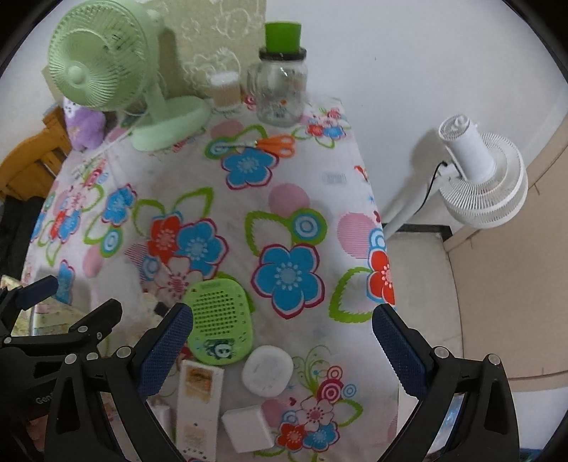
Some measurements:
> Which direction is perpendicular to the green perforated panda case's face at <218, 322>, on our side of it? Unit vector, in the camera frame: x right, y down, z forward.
[0.02, -0.46, -0.89]
